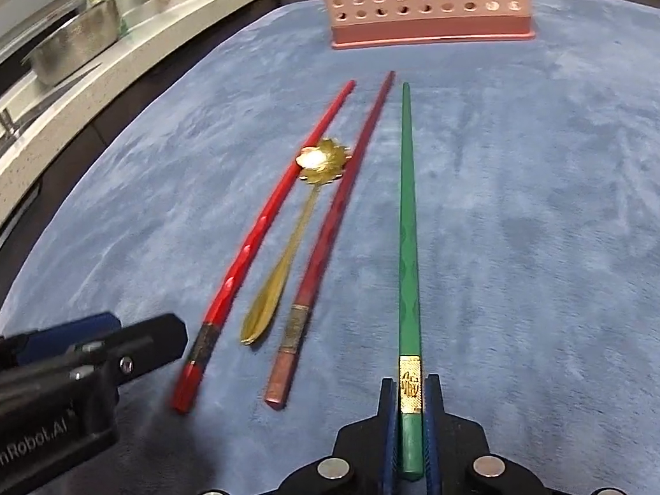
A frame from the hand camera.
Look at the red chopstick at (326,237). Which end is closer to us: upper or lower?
Lower.
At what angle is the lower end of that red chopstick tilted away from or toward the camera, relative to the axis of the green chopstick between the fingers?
Away by 5 degrees.
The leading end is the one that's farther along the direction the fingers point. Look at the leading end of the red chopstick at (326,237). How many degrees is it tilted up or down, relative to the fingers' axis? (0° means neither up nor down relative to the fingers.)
Up by 42 degrees.
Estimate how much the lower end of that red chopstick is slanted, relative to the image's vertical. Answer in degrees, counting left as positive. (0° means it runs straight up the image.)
20
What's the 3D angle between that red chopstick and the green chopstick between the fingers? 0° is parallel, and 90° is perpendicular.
9 degrees.
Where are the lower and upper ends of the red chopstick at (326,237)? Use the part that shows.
(273,407) and (393,71)
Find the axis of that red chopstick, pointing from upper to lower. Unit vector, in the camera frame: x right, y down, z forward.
[-0.26, 0.76, -0.60]
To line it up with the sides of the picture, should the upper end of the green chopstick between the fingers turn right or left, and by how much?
Turn it right by 1 degree.
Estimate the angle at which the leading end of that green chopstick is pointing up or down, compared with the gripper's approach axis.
Up by 40 degrees.
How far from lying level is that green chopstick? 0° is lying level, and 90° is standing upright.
2 degrees.
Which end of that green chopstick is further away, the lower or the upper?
Upper.
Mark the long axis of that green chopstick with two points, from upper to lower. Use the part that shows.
(405,83) and (412,480)
